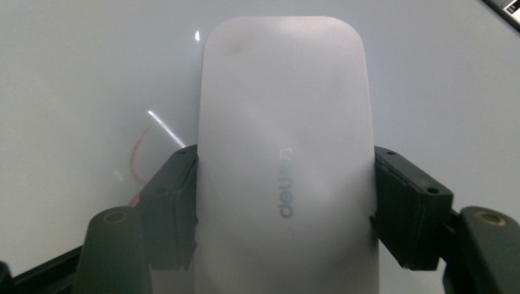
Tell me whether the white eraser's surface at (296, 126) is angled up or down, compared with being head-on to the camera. Up
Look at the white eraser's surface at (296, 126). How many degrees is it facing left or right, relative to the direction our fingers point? Left by 2°
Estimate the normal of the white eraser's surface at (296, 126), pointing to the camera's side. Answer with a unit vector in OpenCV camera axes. (-0.02, -0.23, -0.97)
